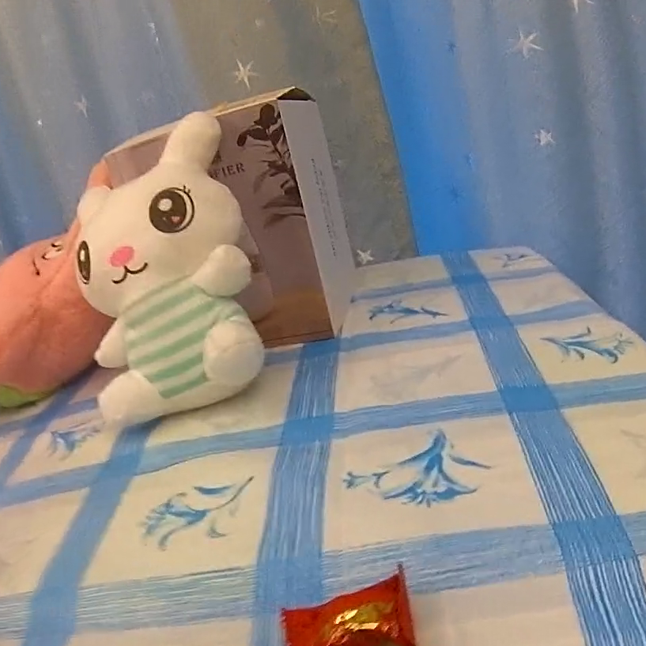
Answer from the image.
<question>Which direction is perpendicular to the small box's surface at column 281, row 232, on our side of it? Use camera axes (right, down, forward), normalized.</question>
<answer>[0.04, 0.30, -0.95]</answer>
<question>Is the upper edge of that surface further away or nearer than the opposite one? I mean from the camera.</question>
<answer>Nearer</answer>
